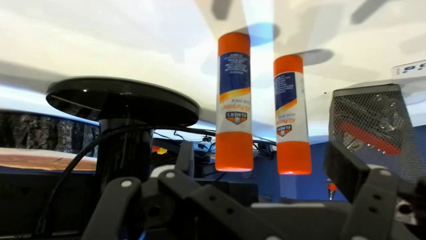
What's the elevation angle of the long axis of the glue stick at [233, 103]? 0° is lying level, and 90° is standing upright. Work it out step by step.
Ends: upper [233, 32]; lower [234, 171]
Axis, lower to upper (right, down, forward): [0.02, -0.96, 0.28]
Up: [-0.02, 0.96, -0.29]
Result: 90 deg
